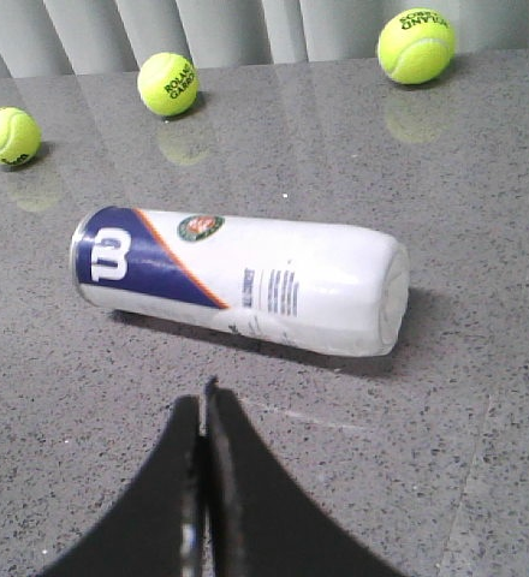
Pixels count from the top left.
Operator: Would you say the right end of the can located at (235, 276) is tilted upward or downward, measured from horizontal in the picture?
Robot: Down.
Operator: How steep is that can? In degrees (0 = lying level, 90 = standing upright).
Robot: 1 degree.
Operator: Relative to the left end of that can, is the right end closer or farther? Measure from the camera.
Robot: Closer.
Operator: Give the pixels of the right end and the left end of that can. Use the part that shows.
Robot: (407, 300) and (69, 252)
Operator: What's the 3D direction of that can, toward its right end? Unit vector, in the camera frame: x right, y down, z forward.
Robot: x=0.91, y=0.14, z=-0.40
